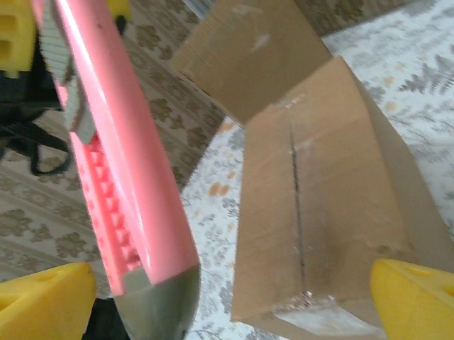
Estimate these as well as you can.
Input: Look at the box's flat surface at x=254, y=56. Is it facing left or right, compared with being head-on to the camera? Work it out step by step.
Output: Normal (right, down, forward): x=0.40, y=0.42, z=-0.82
Result: right
